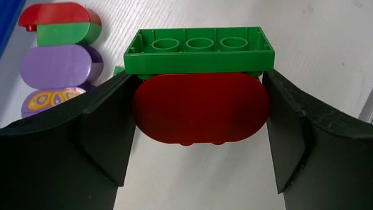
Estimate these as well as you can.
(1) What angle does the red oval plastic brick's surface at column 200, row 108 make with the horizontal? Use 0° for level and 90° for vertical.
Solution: 25 degrees
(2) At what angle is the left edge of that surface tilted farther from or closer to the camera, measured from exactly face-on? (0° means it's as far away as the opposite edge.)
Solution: 0 degrees
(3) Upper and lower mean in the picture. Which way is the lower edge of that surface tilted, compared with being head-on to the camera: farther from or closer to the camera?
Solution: Farther
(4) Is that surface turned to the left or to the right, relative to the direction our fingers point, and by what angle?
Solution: Right by 3 degrees
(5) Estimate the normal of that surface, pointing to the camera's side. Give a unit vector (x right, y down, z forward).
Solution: [-0.05, 0.56, -0.82]
